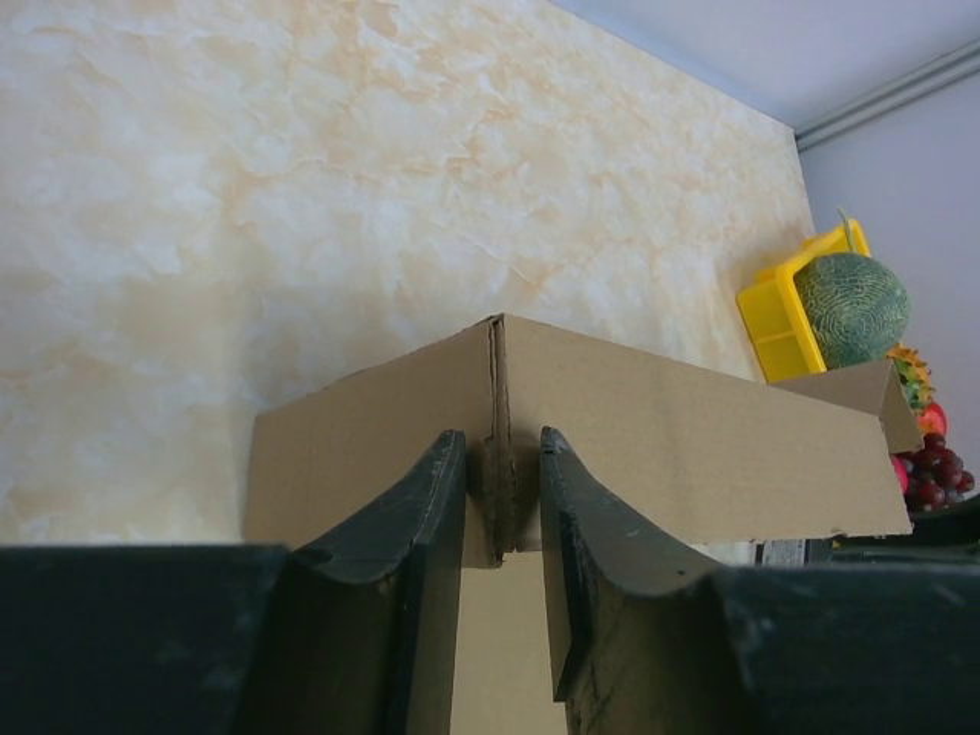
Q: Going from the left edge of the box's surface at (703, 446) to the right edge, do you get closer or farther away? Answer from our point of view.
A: farther away
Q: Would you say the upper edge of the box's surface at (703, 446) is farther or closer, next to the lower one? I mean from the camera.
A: farther
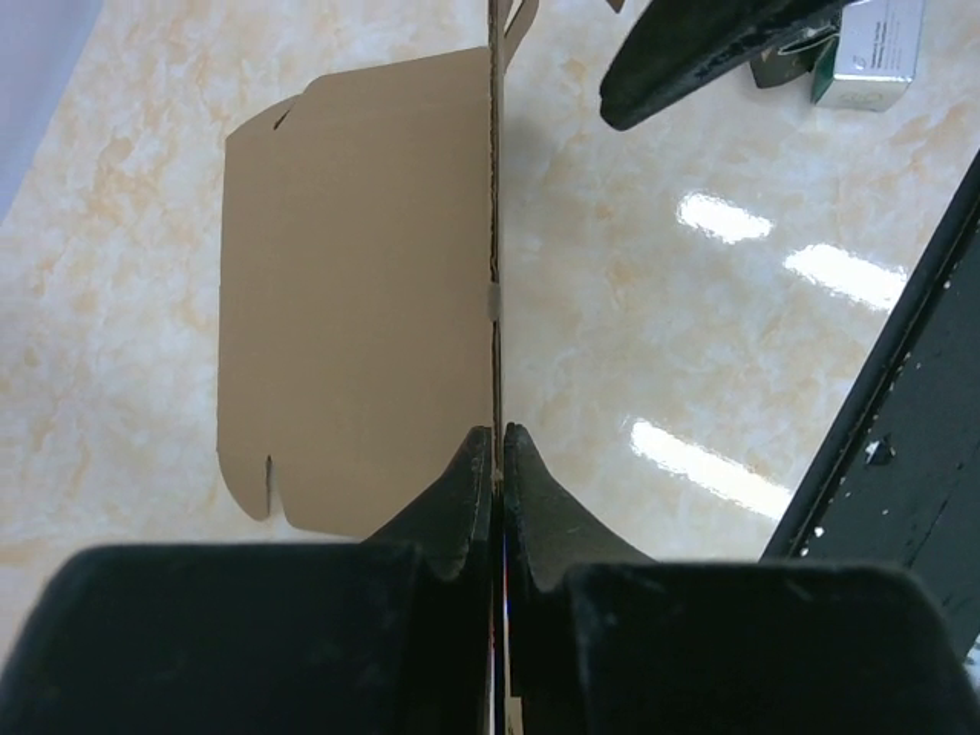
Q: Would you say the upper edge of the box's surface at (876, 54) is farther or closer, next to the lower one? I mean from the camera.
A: farther
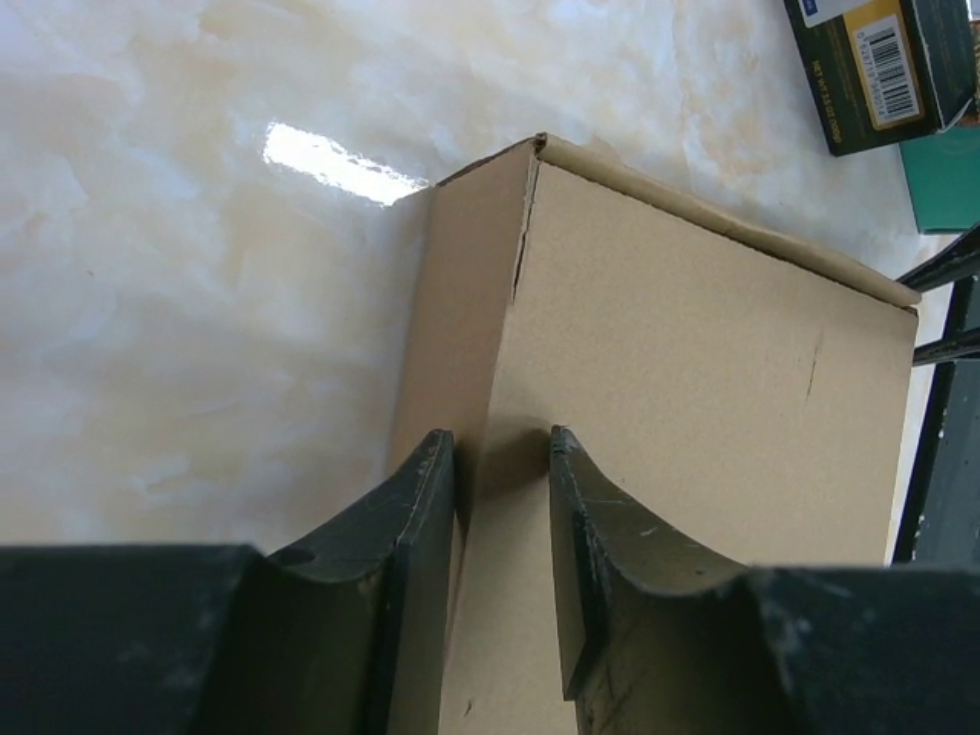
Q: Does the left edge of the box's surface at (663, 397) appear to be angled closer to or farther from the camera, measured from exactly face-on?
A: closer
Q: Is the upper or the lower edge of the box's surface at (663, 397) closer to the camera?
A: upper
